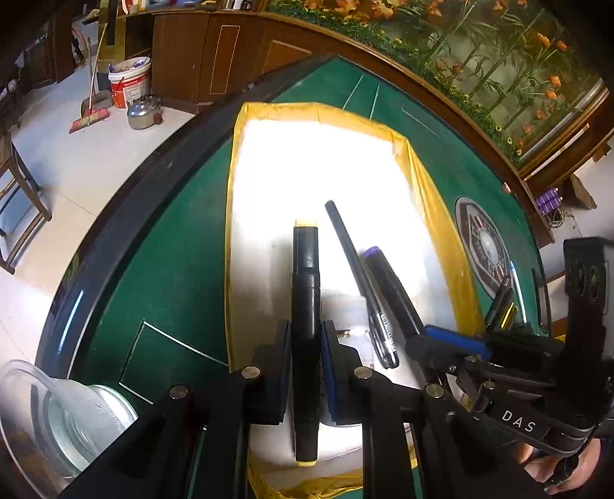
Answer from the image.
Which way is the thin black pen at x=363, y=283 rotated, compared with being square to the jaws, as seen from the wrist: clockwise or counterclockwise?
CCW
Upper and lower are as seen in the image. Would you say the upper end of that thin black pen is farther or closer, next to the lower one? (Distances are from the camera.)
farther
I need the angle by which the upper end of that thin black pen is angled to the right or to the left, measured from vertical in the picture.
left by 21°
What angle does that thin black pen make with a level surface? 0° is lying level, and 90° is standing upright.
2°
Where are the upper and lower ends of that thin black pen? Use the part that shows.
x=328, y=201 and x=394, y=368
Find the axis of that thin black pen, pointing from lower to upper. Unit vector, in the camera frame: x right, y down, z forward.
(-0.32, -0.88, 0.36)
